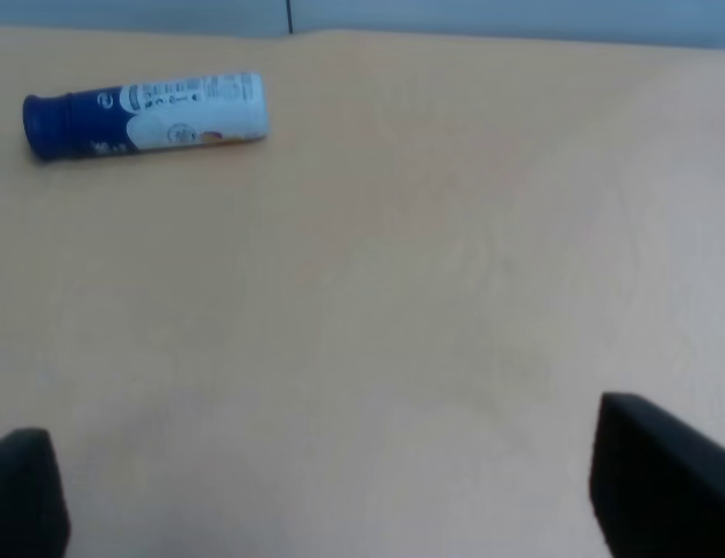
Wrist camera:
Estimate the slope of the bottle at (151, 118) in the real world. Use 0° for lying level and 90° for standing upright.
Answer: 1°.
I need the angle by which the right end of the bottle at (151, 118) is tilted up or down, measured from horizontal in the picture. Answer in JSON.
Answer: {"direction": "up", "degrees": 7}
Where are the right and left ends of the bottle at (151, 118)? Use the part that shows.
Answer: (266, 105) and (26, 132)
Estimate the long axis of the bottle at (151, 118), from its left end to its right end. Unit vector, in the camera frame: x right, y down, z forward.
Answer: x=0.99, y=-0.15, z=0.08
